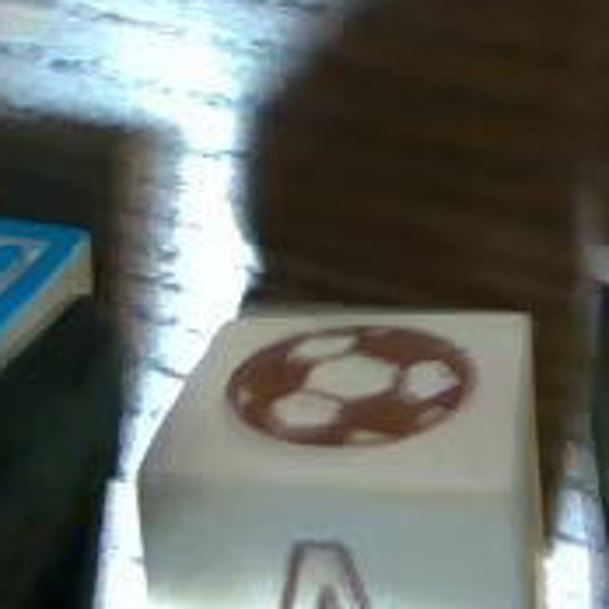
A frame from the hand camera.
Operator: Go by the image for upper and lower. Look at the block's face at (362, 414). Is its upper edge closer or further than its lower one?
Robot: further
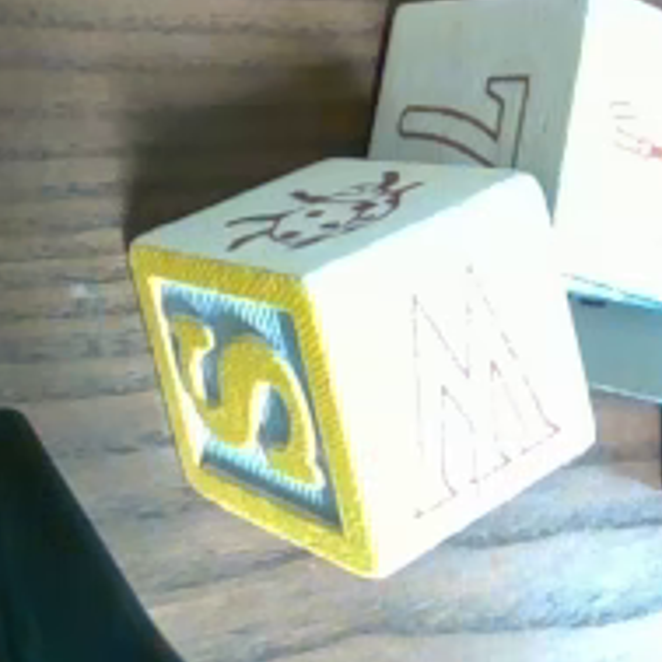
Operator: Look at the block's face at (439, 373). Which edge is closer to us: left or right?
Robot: the left edge
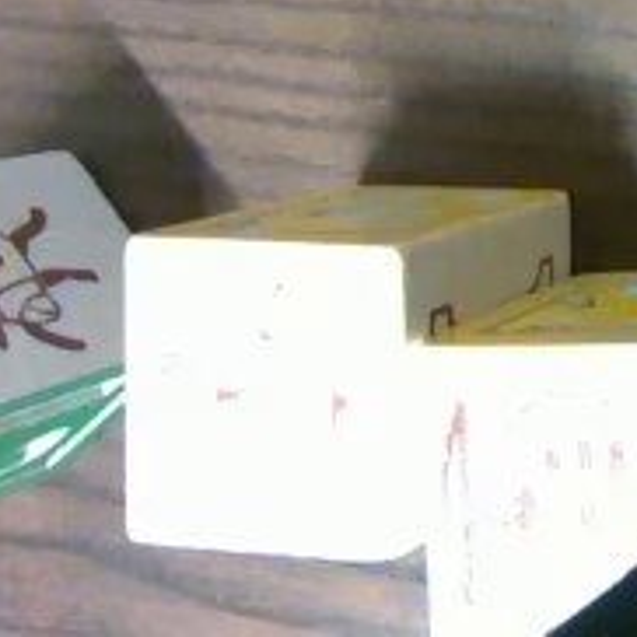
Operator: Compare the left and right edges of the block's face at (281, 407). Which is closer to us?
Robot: the right edge
